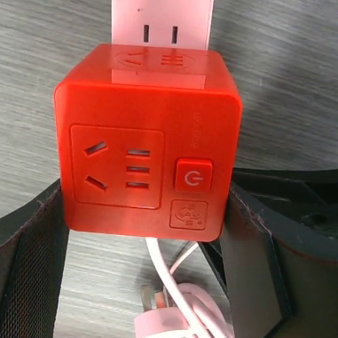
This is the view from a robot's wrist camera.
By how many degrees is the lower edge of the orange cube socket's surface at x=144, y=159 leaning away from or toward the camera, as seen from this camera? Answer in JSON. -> {"direction": "away", "degrees": 27}
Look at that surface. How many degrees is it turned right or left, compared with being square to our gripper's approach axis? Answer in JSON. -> {"direction": "left", "degrees": 4}
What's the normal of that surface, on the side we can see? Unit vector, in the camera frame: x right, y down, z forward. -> x=-0.01, y=0.47, z=-0.88
